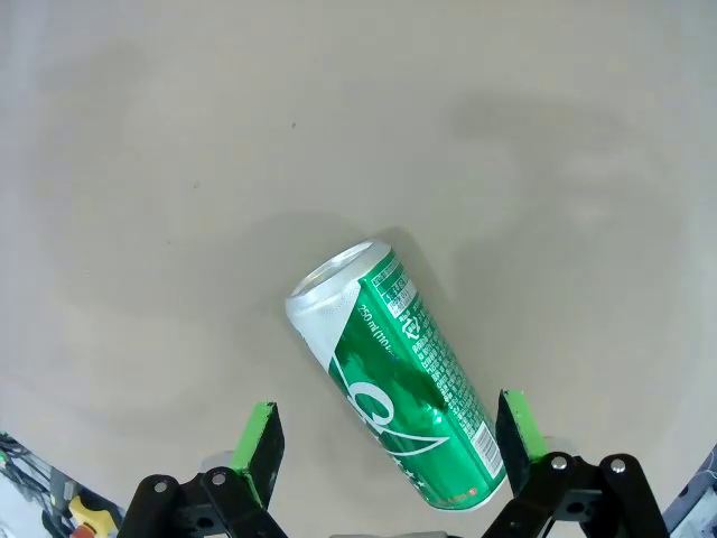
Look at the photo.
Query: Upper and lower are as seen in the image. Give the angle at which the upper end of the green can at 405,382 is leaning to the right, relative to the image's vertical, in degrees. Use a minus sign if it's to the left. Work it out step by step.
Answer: Ends: upper 327,260; lower 484,504
Result: -33
